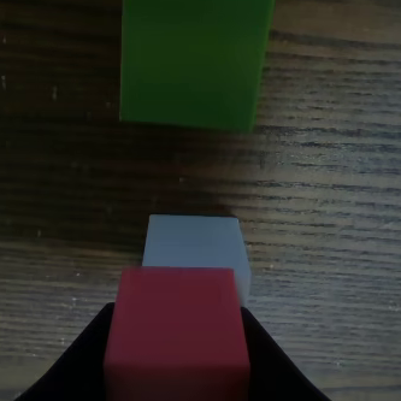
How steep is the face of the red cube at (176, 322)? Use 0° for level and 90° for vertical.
84 degrees.
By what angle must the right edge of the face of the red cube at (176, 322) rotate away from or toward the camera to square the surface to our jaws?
0 degrees.
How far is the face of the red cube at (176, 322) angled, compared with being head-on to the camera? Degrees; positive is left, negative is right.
-2
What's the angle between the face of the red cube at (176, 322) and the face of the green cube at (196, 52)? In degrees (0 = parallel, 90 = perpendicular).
86 degrees.
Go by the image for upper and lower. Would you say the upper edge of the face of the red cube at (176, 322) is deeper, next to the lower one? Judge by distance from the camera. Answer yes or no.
Yes.
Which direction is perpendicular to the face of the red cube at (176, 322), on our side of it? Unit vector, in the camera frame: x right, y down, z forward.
x=0.06, y=-0.84, z=-0.54
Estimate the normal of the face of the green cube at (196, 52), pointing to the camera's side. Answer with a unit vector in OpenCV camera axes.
x=0.07, y=0.47, z=-0.88
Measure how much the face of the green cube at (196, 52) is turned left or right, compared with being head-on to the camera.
Right by 4 degrees.
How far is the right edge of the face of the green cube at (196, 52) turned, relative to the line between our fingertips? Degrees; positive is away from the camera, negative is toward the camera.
2
